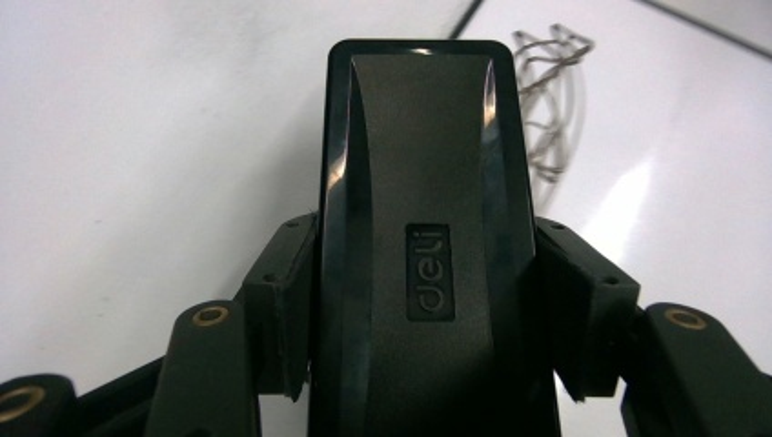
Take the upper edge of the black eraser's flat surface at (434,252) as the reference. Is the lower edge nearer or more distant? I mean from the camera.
nearer

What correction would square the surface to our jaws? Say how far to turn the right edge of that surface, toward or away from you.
turn it toward me by 2°

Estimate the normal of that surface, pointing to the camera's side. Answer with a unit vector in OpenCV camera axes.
(0.04, -0.33, -0.94)

